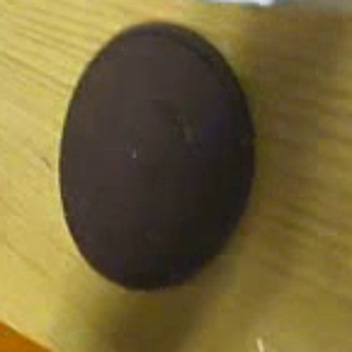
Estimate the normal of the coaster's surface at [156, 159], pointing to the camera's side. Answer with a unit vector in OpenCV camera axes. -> (-0.69, 0.07, -0.72)
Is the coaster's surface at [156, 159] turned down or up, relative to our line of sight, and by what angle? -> 4 degrees down
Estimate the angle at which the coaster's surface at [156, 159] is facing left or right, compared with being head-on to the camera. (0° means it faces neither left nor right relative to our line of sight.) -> 45 degrees left
